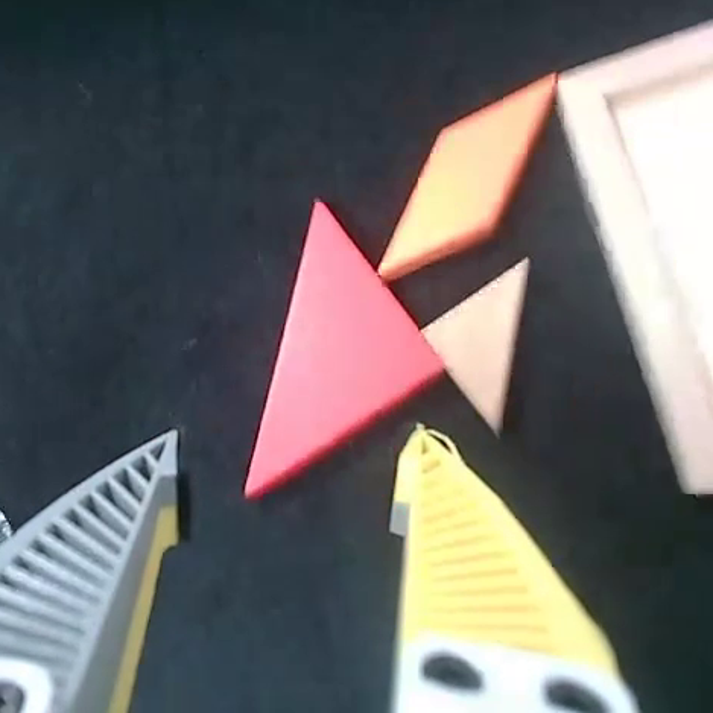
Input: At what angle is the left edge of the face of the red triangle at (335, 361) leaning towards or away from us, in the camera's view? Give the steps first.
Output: Normal (right, down, forward): (-0.23, -0.23, -0.95)
Result: 15° away
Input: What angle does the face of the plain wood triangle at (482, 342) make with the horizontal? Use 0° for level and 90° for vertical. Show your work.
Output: Normal (right, down, forward): (-0.24, -0.22, -0.95)
Up: (-0.22, -0.24, -0.95)
Result: 2°
